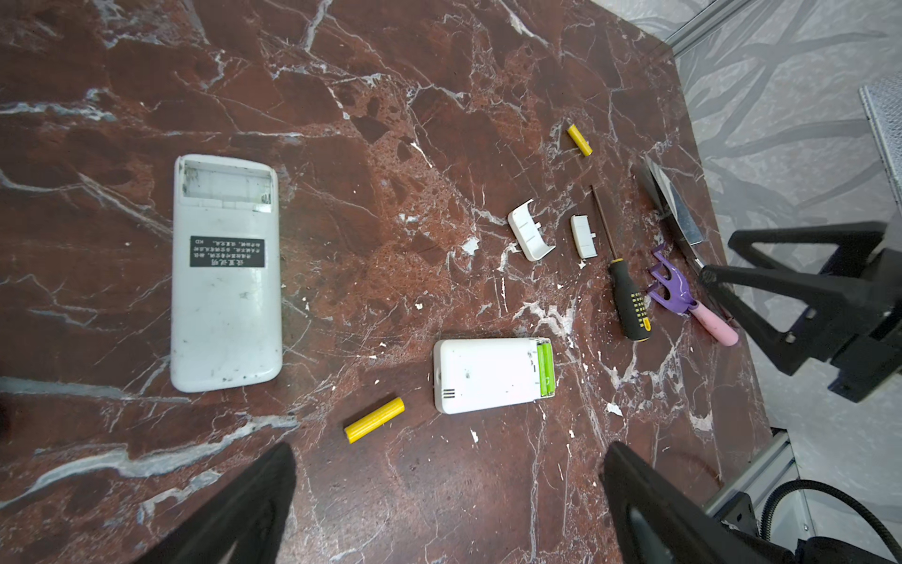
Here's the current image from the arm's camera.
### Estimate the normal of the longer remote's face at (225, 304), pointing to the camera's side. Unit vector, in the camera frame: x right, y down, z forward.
(0.51, -0.18, -0.84)

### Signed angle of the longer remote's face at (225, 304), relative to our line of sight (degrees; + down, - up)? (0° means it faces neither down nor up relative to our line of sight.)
-7

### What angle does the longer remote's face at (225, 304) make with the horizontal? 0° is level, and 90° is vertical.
2°

